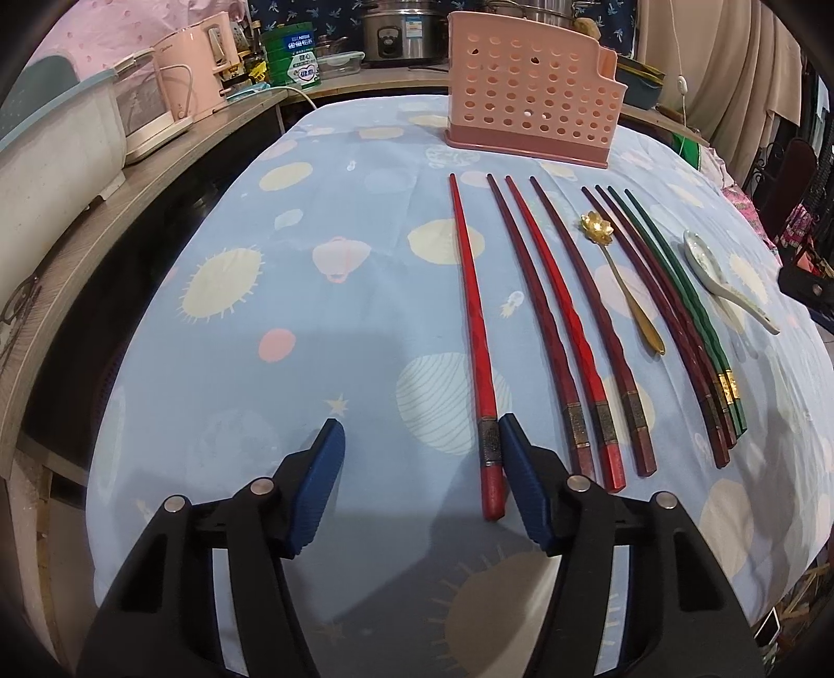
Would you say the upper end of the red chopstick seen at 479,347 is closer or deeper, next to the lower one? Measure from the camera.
deeper
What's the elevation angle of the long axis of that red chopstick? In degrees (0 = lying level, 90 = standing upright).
0°
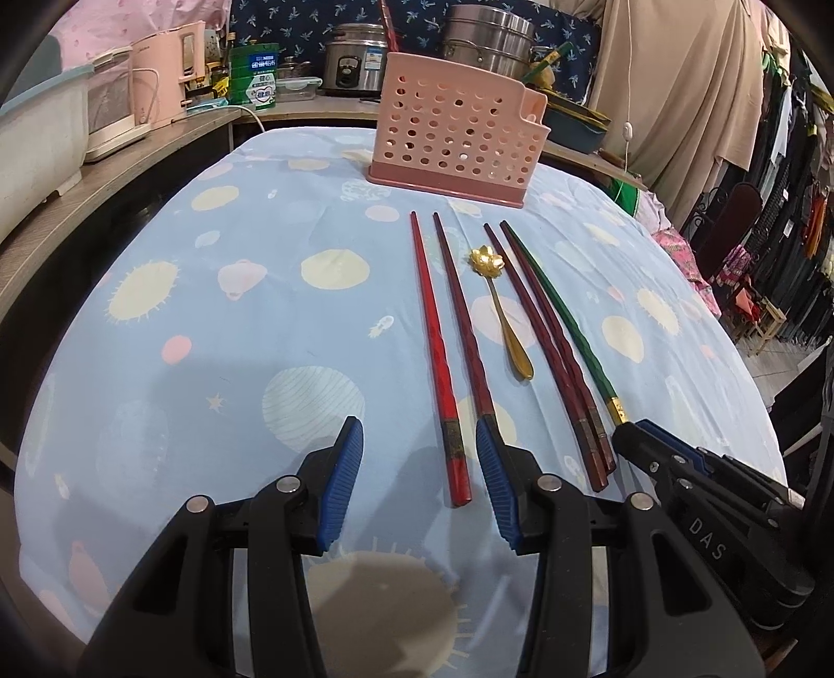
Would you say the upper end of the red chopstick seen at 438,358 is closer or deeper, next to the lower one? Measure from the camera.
deeper
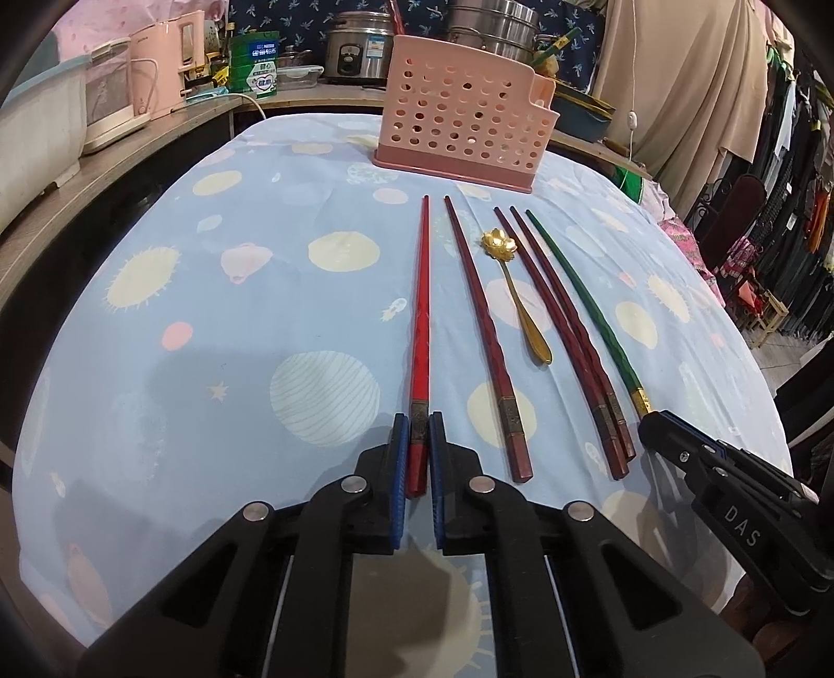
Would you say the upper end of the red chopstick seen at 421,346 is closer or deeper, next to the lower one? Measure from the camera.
deeper
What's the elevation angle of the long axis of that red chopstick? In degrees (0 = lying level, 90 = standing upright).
2°
